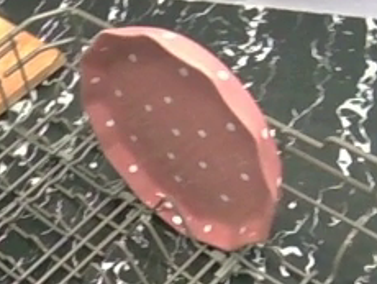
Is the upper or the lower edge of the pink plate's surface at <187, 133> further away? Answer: lower
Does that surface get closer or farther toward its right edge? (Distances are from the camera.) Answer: closer
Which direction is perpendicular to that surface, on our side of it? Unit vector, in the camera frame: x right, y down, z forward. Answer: (-0.65, 0.55, -0.53)
